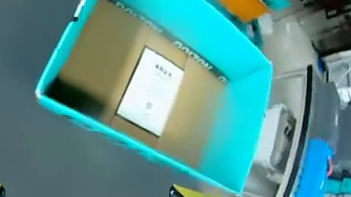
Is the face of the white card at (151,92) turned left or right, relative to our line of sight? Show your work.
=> Normal (right, down, forward): x=0.55, y=-0.09, z=-0.83
Result: right
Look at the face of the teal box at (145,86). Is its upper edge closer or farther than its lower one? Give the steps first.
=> Normal (right, down, forward): x=0.55, y=-0.09, z=-0.83
Result: farther
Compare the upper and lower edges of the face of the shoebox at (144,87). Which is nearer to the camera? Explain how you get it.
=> Normal (right, down, forward): x=0.55, y=-0.09, z=-0.83
Result: lower
